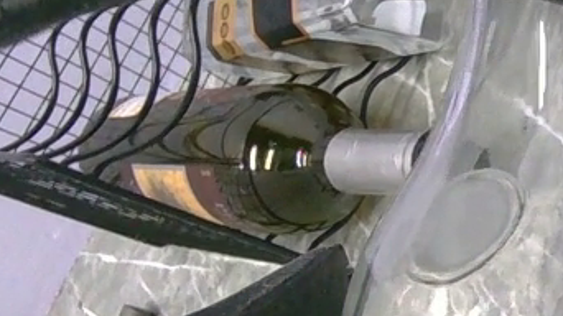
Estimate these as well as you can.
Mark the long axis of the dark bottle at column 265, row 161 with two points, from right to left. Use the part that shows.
column 421, row 164 and column 81, row 158

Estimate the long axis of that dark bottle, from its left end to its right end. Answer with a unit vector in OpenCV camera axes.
x=0.69, y=0.01, z=-0.73

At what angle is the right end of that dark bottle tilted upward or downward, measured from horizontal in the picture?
1° downward.

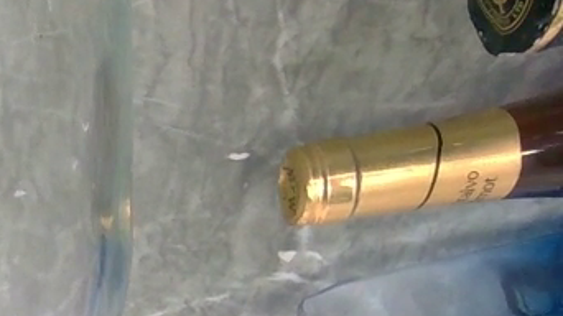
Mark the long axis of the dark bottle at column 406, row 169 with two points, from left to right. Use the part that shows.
column 279, row 190 and column 562, row 142

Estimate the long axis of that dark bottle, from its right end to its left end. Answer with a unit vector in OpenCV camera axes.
x=-0.95, y=0.11, z=-0.30

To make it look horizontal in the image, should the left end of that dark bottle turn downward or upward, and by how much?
Turn it 10° upward.

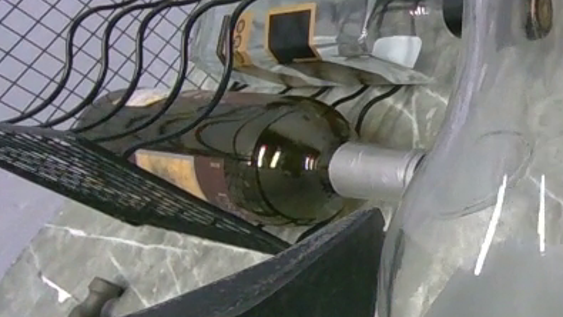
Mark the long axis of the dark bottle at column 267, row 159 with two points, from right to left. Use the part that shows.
column 418, row 180 and column 78, row 132

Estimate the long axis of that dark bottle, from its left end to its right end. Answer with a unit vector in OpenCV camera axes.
x=0.73, y=0.11, z=-0.68

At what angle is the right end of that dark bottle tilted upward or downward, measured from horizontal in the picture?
8° downward.

